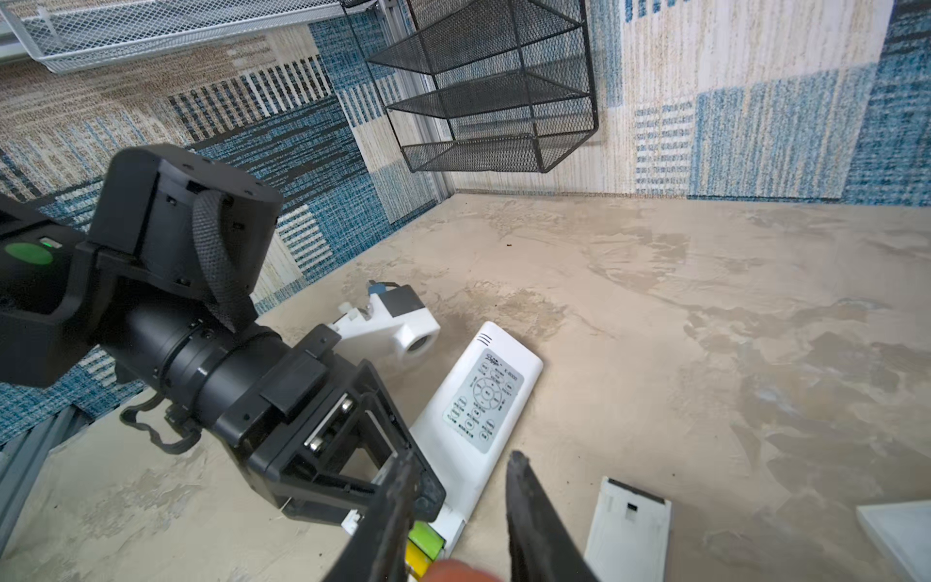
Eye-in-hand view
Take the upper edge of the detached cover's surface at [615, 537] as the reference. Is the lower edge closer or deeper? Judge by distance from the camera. closer
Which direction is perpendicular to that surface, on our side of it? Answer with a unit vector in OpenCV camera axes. x=-0.29, y=-0.82, z=-0.49
